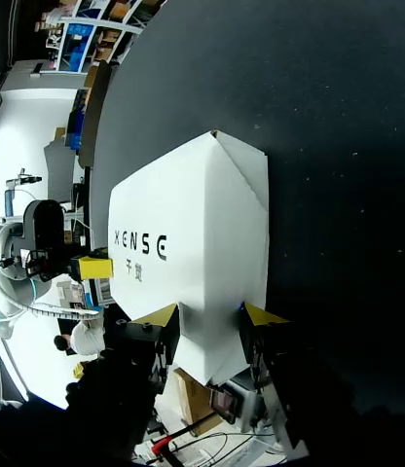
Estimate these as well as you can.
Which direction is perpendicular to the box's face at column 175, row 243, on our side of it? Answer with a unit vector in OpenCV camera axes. [-0.77, 0.01, -0.63]
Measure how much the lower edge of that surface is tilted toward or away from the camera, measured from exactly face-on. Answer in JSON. {"direction": "away", "degrees": 5}
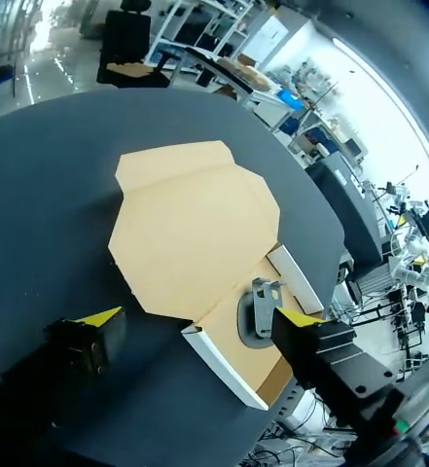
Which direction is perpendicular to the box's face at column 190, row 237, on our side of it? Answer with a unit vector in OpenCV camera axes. [0.62, -0.30, -0.72]
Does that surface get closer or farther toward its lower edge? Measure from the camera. Closer
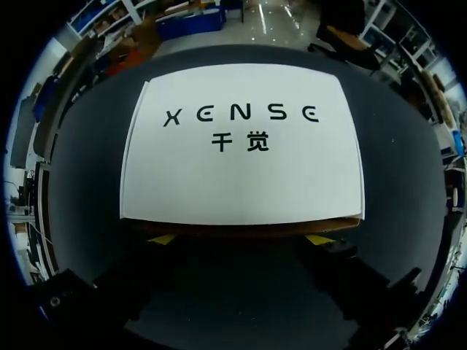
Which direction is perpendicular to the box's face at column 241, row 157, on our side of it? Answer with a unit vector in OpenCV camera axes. [-0.05, -0.19, -0.98]
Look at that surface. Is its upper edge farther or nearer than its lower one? Farther
